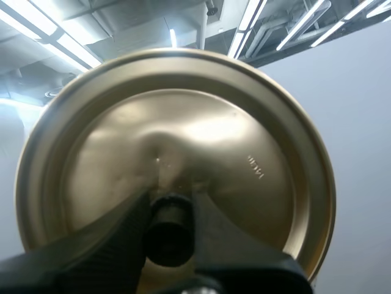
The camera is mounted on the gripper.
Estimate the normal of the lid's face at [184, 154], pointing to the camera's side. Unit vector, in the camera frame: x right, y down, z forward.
[-0.03, 0.06, -1.00]

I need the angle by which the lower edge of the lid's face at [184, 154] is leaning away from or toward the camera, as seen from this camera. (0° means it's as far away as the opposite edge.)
5 degrees away from the camera

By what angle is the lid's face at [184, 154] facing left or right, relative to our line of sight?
5 degrees left

